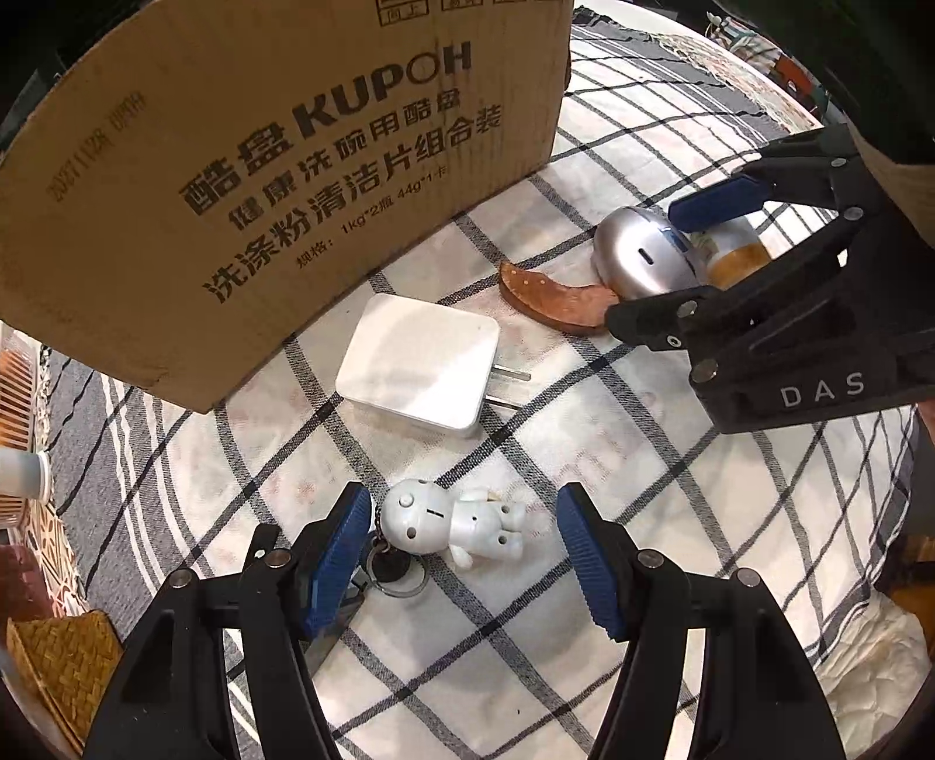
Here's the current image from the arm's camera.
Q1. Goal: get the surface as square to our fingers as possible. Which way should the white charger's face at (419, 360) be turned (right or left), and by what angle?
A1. turn it 3 degrees right

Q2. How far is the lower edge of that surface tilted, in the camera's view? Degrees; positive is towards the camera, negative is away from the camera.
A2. 19

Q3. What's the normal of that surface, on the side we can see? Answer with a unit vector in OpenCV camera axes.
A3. [-0.02, -0.28, -0.96]

